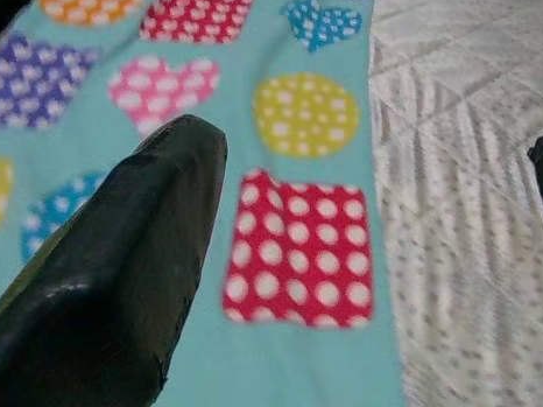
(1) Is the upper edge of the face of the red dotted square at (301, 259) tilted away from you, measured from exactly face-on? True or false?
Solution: True
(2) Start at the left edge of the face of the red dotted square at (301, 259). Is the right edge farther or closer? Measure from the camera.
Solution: Farther
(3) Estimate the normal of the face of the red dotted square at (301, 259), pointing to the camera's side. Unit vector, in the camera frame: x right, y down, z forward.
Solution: [0.09, -0.55, -0.83]
